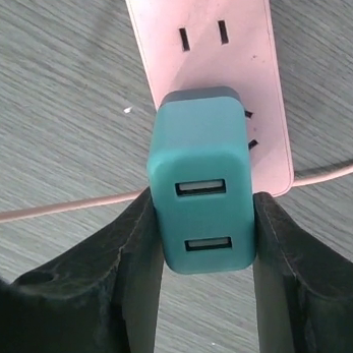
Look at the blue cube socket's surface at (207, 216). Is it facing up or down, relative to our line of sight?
down

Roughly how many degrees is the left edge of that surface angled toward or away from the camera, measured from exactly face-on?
0°

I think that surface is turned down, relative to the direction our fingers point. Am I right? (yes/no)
no

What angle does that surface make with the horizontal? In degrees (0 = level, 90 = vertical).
5°

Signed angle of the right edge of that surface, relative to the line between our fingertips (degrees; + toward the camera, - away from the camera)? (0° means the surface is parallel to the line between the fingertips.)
-1

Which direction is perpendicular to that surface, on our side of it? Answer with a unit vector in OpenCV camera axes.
x=-0.07, y=0.48, z=-0.88

